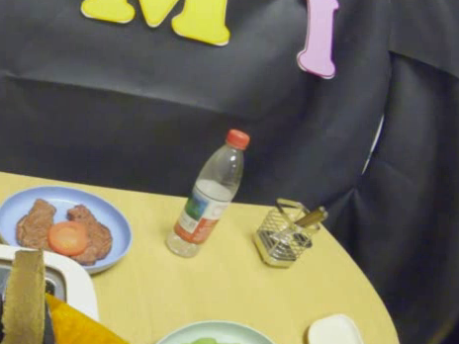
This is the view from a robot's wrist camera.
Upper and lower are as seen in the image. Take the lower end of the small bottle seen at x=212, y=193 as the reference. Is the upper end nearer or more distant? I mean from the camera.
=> Nearer.
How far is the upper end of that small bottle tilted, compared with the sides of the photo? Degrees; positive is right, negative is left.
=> 28
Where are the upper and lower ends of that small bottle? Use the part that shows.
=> x=241, y=131 and x=176, y=253
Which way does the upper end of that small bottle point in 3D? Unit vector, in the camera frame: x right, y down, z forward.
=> [0.41, -0.89, -0.20]
